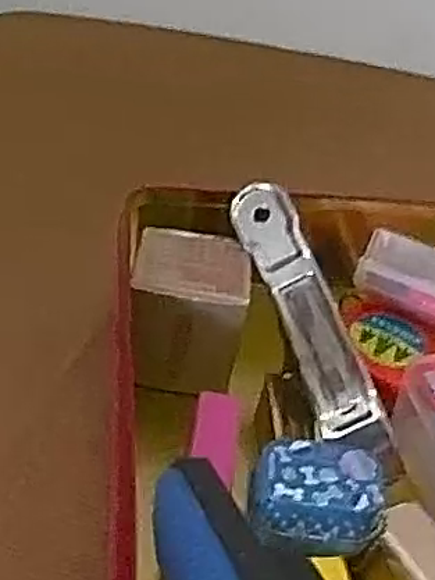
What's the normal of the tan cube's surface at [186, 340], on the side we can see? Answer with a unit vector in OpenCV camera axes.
[-0.05, 0.50, -0.87]
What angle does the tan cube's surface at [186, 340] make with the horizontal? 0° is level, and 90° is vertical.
81°
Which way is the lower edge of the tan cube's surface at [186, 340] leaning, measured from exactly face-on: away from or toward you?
Away
